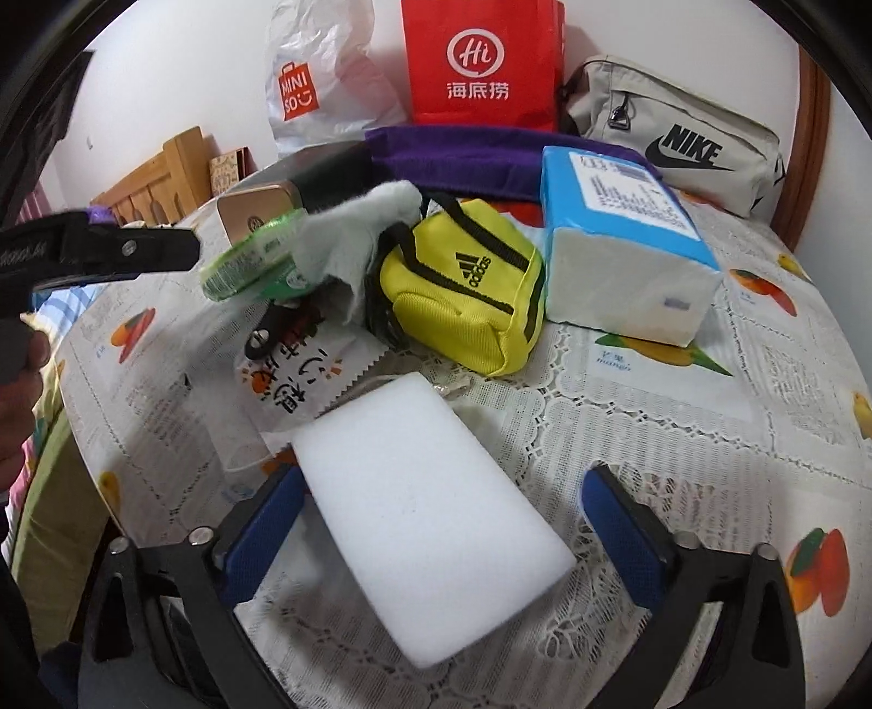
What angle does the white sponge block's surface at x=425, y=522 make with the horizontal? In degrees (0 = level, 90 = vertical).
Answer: 2 degrees
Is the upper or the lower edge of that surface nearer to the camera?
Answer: The lower edge
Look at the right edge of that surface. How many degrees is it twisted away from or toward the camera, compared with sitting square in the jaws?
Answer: Toward the camera by 3 degrees
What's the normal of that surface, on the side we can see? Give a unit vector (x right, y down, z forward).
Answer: (-0.07, -0.62, -0.78)
